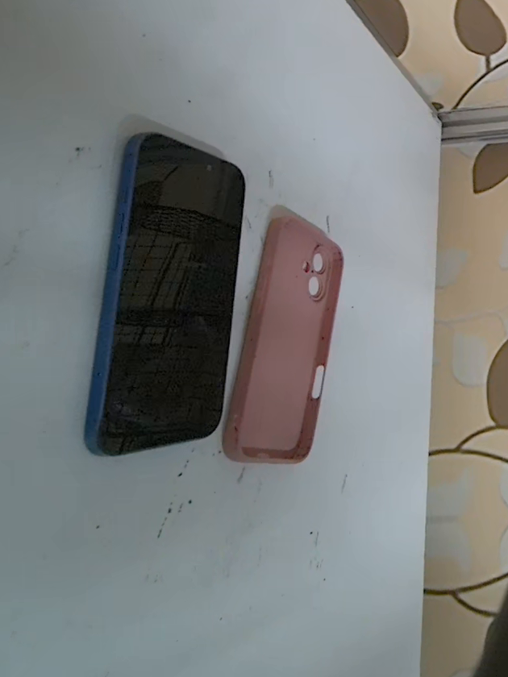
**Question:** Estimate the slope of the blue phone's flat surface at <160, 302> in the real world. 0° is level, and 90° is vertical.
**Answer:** 1°

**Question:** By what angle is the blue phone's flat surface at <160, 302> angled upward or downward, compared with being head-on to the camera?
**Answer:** 2° upward

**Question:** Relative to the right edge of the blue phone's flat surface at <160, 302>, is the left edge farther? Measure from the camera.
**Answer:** Nope

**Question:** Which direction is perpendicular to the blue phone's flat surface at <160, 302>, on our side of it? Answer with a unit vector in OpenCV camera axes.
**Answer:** x=0.79, y=0.00, z=-0.62

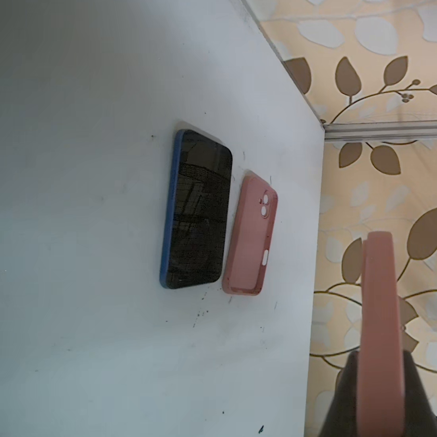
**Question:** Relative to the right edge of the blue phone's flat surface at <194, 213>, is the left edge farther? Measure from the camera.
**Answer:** Nope

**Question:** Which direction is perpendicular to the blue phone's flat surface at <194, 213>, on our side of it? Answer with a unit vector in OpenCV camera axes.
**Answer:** x=0.77, y=0.02, z=-0.64

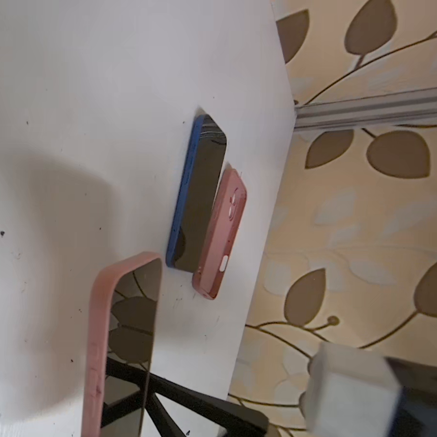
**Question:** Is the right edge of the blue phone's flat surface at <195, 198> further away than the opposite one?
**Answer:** Yep

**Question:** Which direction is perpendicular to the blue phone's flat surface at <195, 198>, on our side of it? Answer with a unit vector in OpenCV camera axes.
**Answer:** x=0.93, y=0.12, z=-0.35

